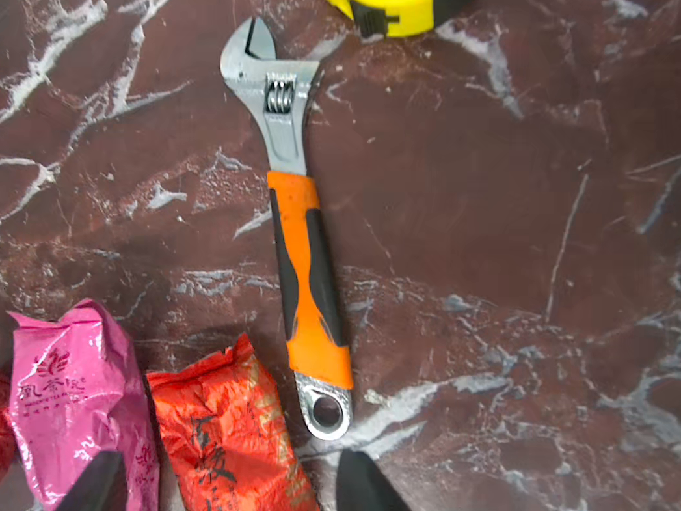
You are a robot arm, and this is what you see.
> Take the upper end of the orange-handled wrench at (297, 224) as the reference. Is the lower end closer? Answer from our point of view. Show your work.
Ends: lower (333, 439); upper (262, 15)
Axis, upper to lower (right, down, forward): x=0.18, y=0.97, z=-0.13
Result: yes
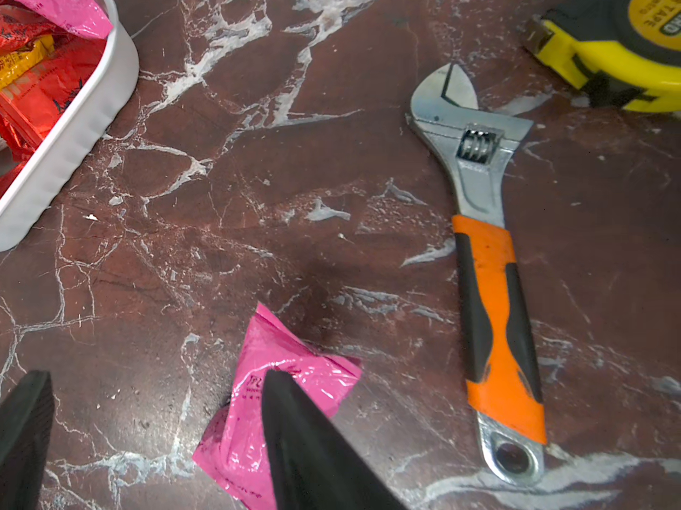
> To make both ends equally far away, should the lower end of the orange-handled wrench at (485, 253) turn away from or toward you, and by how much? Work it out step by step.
Ends: lower (520, 485); upper (457, 61)
Axis, upper to lower (right, down, forward): x=0.03, y=1.00, z=-0.02
Result: turn it away from me by 2 deg
